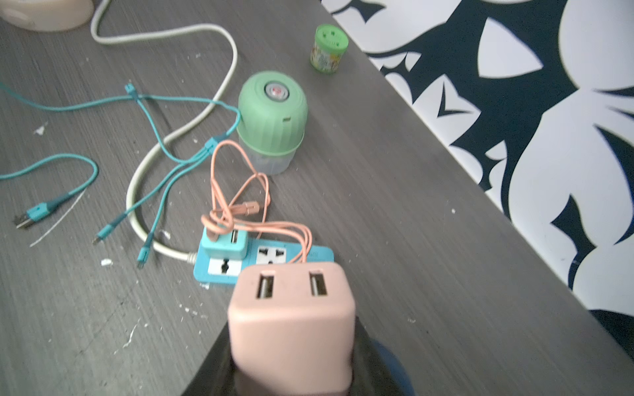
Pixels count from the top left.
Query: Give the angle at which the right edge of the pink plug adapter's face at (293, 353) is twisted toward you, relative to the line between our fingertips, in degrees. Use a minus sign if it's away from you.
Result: -3
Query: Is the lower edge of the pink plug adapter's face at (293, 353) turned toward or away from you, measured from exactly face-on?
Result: Away from me.
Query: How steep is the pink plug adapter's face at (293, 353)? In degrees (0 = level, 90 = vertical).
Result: 41 deg.
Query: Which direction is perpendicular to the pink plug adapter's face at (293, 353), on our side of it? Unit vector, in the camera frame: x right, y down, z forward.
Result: [0.10, 0.23, -0.97]
